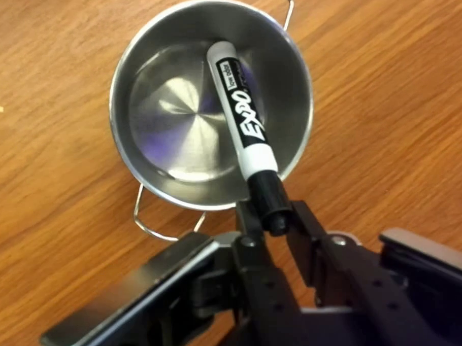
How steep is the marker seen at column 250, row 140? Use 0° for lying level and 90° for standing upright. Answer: 35°
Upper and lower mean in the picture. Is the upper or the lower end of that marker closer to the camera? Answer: the lower end
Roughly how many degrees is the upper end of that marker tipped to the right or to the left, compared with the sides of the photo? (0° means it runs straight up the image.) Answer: to the left by 18°
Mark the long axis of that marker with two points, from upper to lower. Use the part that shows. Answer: column 219, row 41 and column 280, row 235
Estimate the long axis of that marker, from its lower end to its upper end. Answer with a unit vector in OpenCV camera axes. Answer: x=-0.24, y=-0.87, z=0.44
